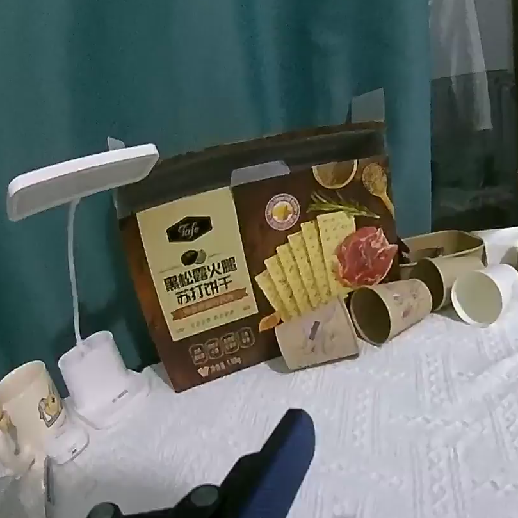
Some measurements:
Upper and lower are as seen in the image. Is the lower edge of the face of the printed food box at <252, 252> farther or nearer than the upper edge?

farther

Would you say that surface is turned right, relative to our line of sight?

yes

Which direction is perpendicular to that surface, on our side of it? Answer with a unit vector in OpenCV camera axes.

[0.19, 0.21, -0.96]

